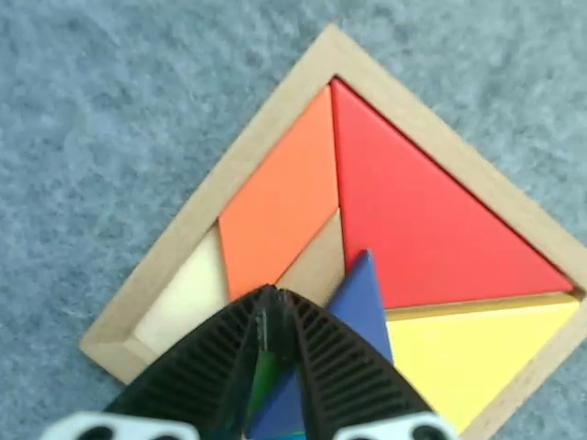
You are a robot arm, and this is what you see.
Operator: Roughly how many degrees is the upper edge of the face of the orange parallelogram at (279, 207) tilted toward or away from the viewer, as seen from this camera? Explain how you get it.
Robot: Normal (right, down, forward): (-0.02, 0.13, -0.99)
Result: 6° toward
